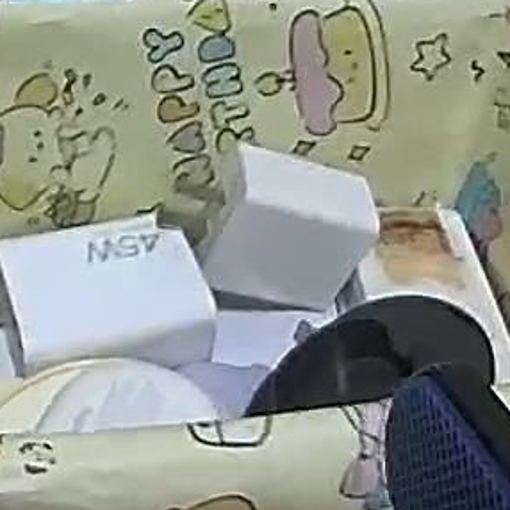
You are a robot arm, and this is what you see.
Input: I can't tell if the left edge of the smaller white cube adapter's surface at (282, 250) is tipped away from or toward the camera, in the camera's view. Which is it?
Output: toward
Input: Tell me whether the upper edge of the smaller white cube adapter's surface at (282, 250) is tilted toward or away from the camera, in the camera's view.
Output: toward
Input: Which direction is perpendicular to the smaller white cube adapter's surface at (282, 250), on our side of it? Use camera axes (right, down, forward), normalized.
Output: (0.13, 0.67, -0.73)
